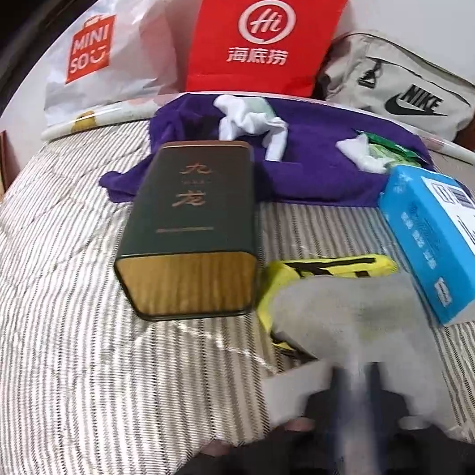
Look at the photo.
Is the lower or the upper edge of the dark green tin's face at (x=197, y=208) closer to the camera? the lower edge
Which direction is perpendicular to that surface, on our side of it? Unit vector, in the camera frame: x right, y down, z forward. (0.03, -0.70, -0.71)
